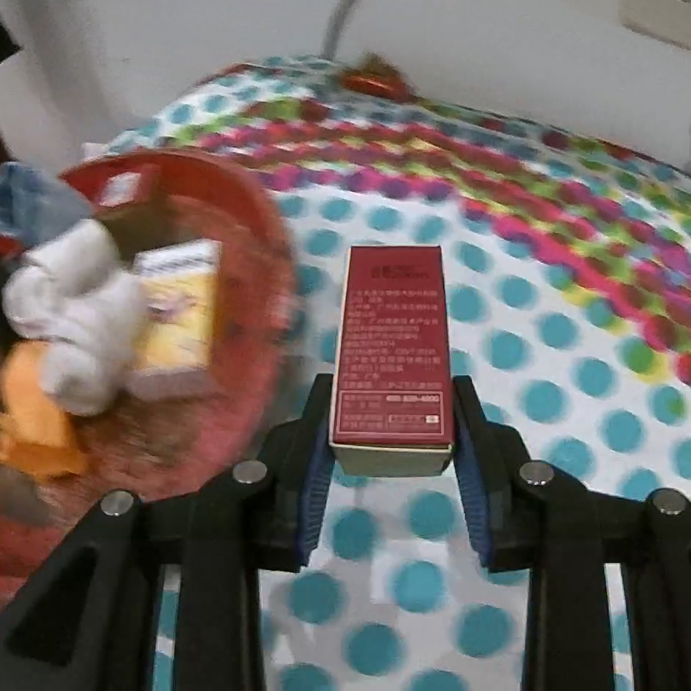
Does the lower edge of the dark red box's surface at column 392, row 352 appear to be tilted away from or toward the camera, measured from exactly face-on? Toward.
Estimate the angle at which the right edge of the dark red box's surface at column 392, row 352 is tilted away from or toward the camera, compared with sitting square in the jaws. Toward by 1°.
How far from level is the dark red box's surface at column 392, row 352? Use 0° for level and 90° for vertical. 3°.
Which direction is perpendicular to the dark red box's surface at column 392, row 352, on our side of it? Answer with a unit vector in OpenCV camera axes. x=-0.09, y=-0.49, z=-0.87
